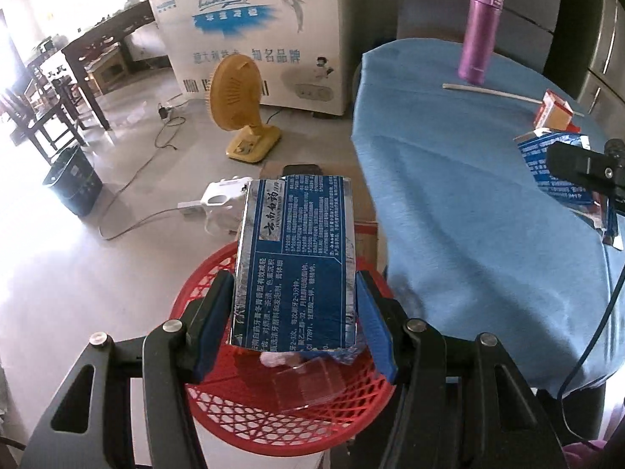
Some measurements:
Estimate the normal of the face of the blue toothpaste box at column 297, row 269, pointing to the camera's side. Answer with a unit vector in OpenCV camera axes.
(0.07, -0.36, -0.93)
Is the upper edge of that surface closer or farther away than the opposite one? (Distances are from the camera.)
Farther away.
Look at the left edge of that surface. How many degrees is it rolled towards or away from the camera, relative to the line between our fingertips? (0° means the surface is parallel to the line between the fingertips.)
Away by 1°.
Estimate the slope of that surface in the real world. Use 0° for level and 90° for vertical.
9°.
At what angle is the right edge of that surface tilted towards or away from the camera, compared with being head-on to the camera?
Away by 1°.
